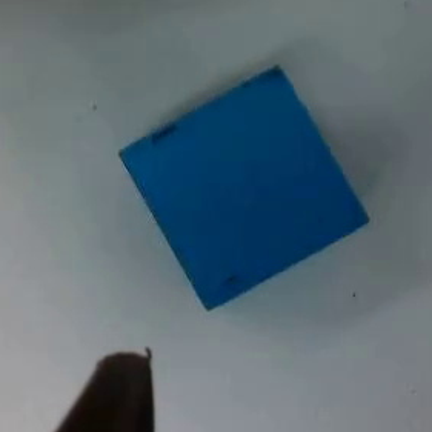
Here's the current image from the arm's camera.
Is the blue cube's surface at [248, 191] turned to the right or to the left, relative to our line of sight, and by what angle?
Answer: 4° right.
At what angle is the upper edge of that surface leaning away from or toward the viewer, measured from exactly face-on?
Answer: 6° away.
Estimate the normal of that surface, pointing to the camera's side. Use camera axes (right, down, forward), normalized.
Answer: (0.04, -0.07, -1.00)
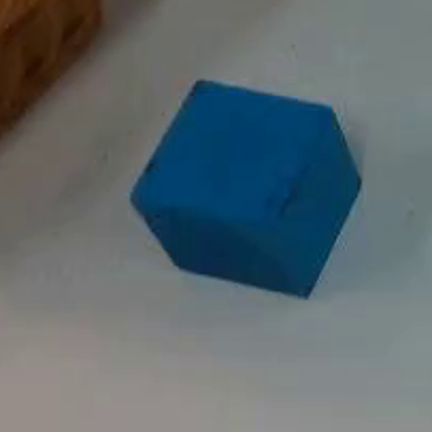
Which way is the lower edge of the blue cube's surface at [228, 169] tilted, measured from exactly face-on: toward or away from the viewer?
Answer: Toward.
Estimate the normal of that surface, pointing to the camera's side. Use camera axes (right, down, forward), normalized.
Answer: (-0.29, -0.52, -0.80)
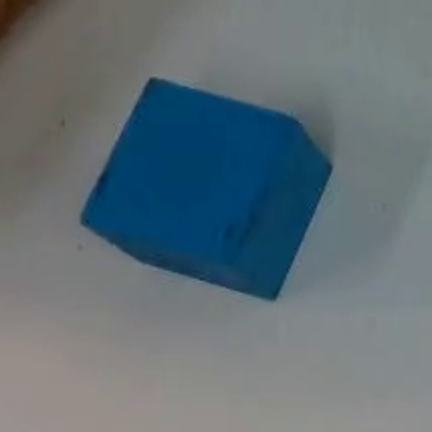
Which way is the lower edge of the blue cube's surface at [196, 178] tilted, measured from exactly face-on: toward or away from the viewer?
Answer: Toward.
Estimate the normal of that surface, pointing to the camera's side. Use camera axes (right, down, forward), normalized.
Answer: (-0.32, -0.30, -0.90)
